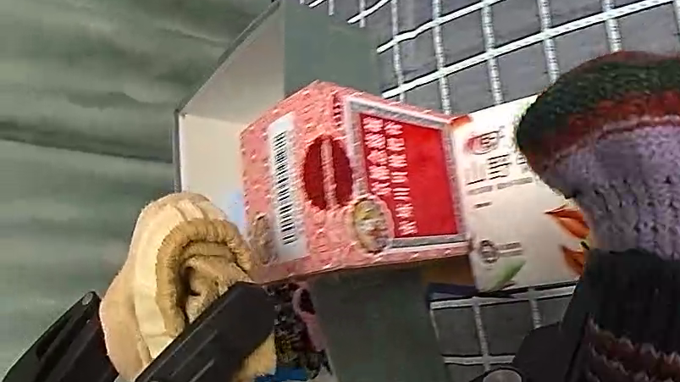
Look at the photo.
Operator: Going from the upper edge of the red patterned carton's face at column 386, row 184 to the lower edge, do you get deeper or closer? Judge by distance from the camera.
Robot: Closer
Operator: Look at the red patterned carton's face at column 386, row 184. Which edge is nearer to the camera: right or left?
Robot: Left
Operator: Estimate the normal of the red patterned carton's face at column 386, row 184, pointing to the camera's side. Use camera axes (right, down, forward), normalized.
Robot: x=0.62, y=-0.22, z=-0.76
